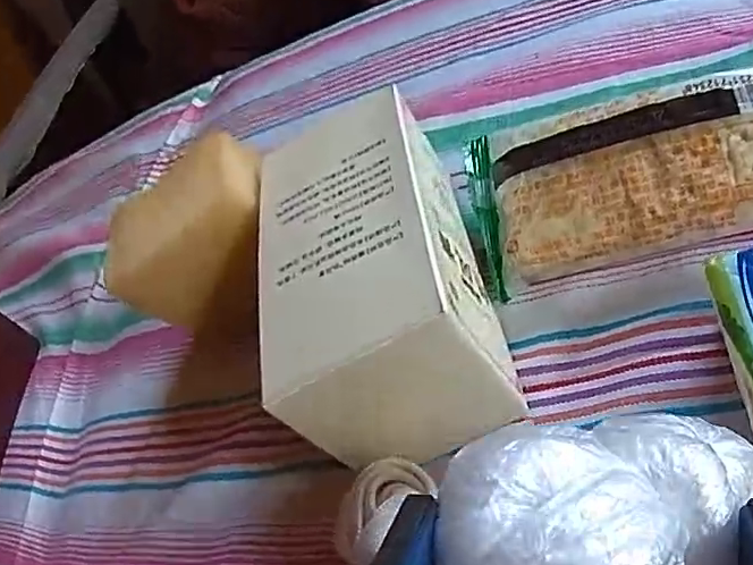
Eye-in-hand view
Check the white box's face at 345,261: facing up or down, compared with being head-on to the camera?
up
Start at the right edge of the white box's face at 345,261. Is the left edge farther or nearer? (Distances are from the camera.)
farther
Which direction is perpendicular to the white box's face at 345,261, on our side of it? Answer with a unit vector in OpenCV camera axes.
[-0.47, -0.56, -0.68]
